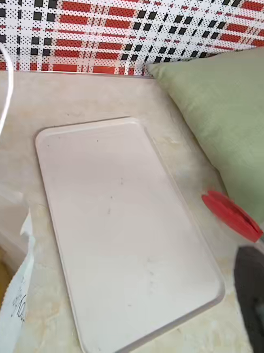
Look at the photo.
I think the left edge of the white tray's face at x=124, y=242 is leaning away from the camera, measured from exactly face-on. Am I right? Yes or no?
No
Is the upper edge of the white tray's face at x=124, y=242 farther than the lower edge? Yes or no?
Yes
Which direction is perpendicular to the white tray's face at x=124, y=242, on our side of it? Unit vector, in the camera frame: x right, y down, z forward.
[0.33, -0.49, -0.81]
